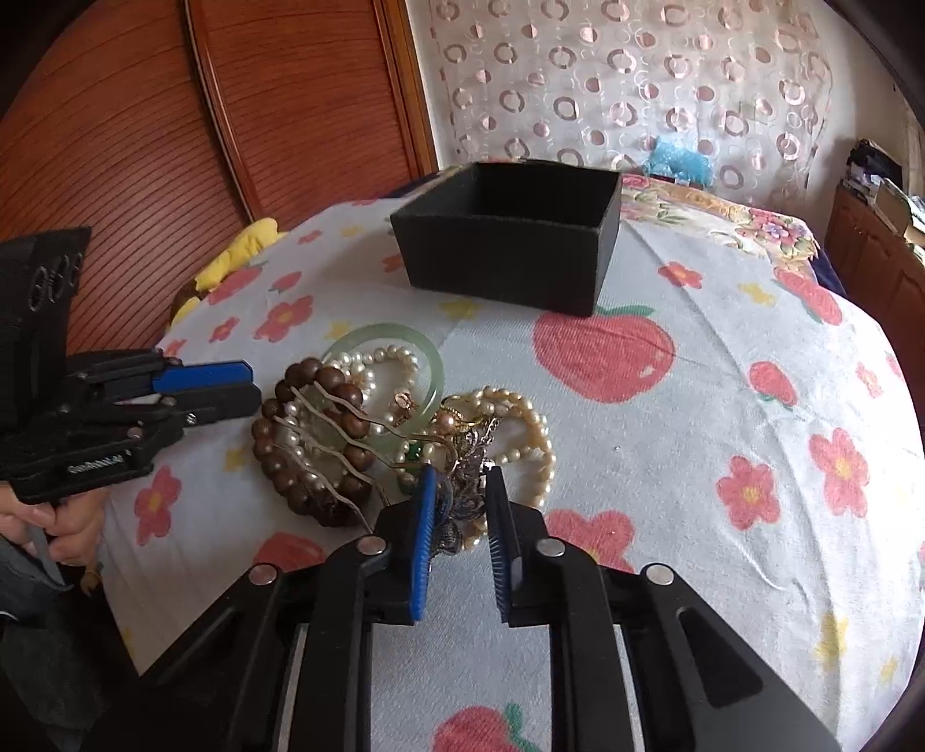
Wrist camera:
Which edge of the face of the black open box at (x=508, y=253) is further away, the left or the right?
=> left
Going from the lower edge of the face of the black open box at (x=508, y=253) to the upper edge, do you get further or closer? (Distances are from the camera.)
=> closer
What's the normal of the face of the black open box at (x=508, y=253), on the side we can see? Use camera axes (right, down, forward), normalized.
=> (-0.44, 0.71, -0.54)
